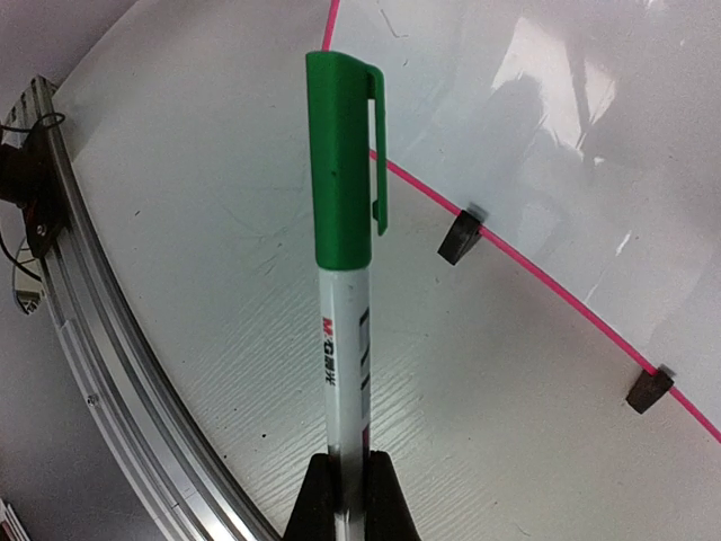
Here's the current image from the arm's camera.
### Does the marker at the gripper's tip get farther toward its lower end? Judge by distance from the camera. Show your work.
Ends: lower column 350, row 540; upper column 341, row 51
Axis, upper to lower (right, down, forward): x=0.01, y=0.98, z=0.22
Result: yes

